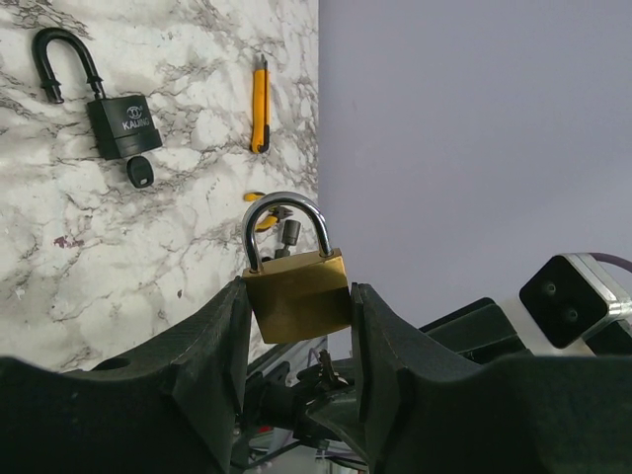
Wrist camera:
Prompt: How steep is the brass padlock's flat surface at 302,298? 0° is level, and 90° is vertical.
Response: 70 degrees

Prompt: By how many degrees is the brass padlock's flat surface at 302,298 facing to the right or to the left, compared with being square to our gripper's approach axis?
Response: right by 1 degree

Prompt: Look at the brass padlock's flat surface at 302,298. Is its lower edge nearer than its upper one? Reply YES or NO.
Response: NO

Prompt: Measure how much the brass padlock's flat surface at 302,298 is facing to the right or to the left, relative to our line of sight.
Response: left by 2 degrees

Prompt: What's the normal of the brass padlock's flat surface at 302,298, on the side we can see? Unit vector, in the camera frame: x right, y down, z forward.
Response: [0.00, 0.32, -0.95]

